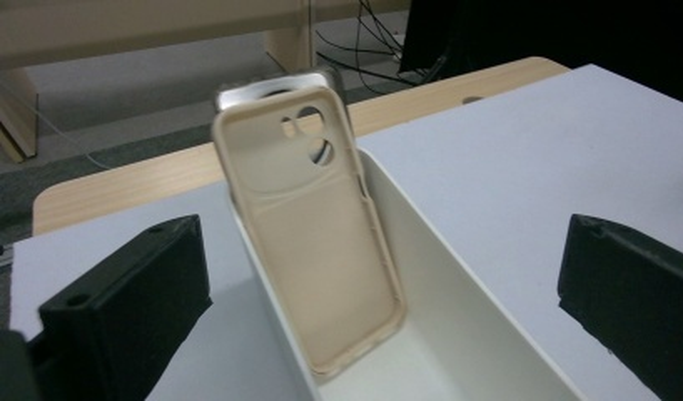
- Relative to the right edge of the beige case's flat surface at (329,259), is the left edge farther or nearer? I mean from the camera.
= nearer
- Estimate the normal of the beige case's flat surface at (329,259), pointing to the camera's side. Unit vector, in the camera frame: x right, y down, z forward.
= x=0.39, y=-0.02, z=-0.92
